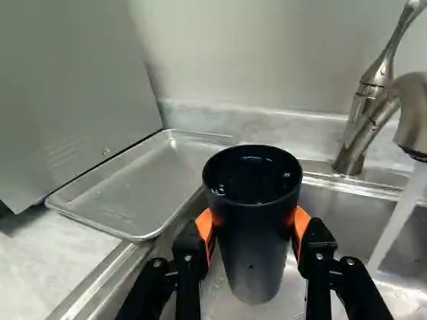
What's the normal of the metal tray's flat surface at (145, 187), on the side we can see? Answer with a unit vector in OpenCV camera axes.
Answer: [-0.14, -0.86, -0.49]
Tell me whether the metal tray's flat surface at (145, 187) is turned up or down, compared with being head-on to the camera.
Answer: up
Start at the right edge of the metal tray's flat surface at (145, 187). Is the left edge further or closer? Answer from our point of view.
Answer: further
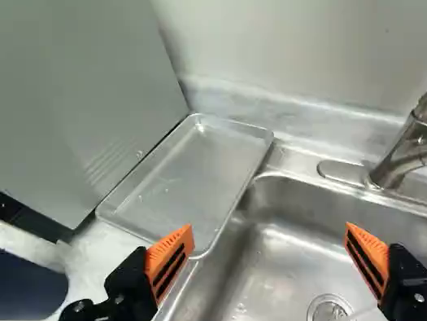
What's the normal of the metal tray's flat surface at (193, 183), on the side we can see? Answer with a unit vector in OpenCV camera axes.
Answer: [-0.22, -0.68, -0.70]
